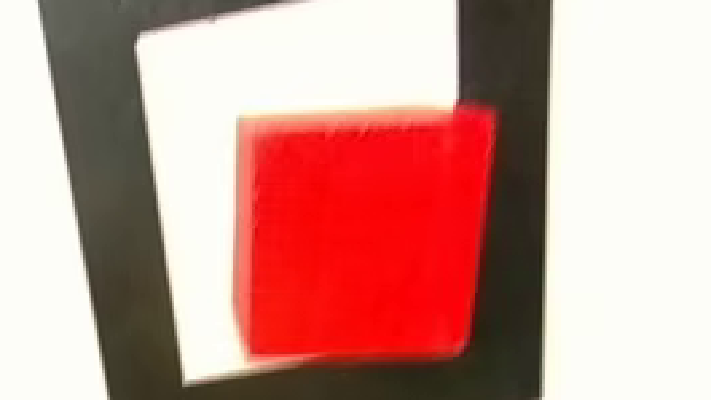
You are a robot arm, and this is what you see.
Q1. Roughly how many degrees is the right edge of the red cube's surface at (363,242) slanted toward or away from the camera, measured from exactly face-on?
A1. 7 deg away.

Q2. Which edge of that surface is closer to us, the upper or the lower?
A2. Upper.

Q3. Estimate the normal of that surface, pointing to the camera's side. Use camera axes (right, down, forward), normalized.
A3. x=0.11, y=0.14, z=-0.98

